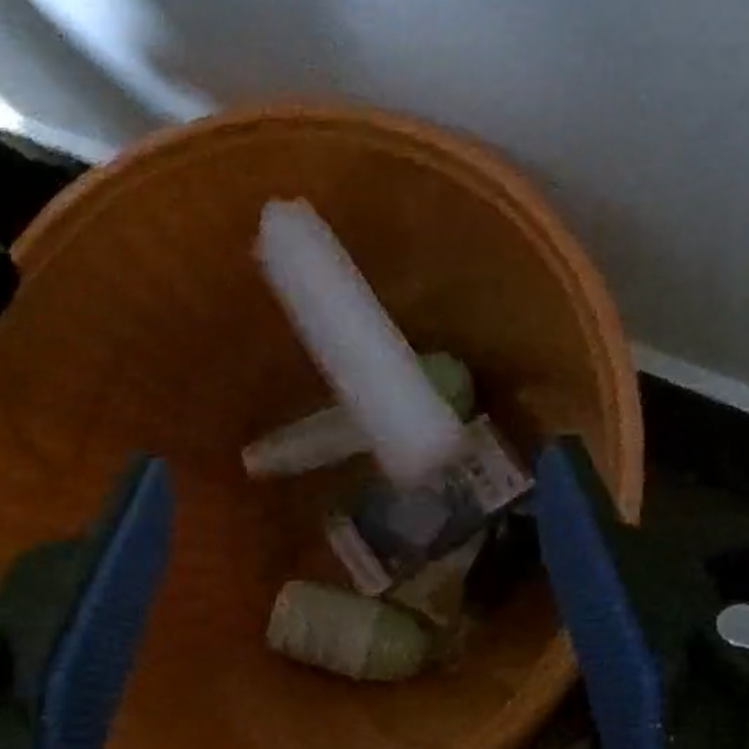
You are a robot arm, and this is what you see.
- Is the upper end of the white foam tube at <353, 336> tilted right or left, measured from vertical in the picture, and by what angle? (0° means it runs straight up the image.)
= 32° left
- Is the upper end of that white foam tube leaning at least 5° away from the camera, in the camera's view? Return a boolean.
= true
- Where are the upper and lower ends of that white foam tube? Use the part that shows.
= <270, 201> and <437, 469>
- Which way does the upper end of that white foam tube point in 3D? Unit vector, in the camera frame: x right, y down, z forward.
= x=-0.51, y=-0.82, z=0.24
